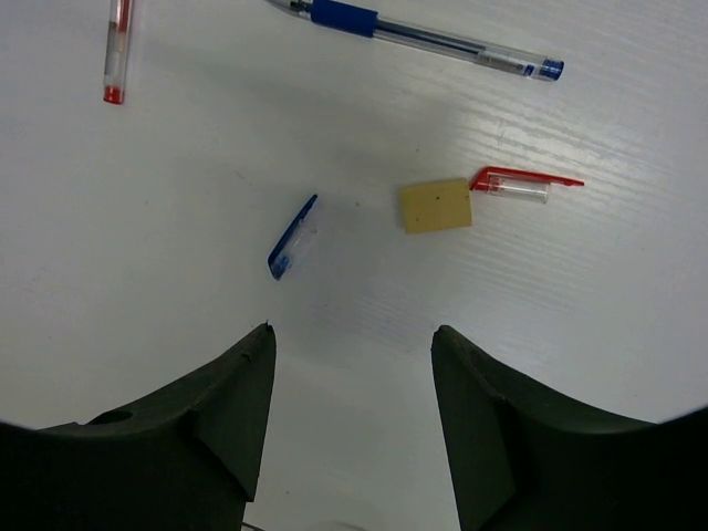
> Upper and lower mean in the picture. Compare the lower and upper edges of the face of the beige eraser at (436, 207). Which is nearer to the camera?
The upper edge.
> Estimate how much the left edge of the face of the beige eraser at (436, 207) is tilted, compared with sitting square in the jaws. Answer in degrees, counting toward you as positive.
-10
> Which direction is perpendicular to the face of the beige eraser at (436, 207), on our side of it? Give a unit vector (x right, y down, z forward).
x=-0.18, y=0.28, z=-0.94
